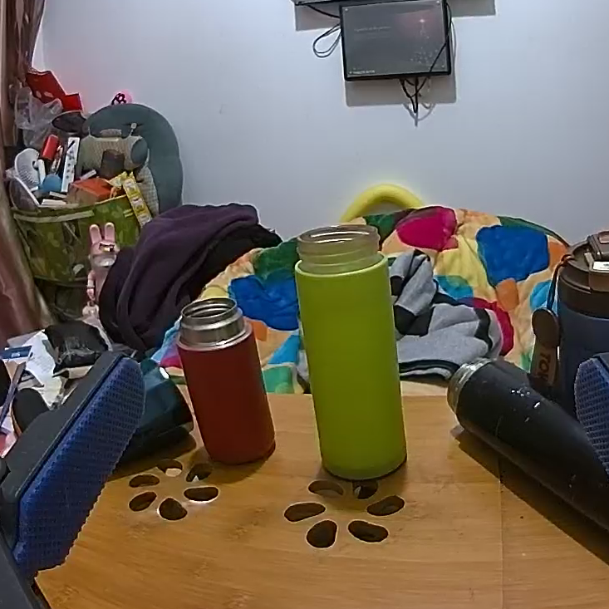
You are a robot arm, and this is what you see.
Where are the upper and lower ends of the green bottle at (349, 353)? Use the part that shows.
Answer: (334, 226) and (366, 479)
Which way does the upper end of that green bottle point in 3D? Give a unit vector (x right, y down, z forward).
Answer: (-0.13, -0.93, -0.33)
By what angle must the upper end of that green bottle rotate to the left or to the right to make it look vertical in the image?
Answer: Turn it right by 7°.
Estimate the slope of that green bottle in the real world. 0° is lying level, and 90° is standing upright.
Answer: 89°.
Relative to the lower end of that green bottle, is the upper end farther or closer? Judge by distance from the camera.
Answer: Closer.
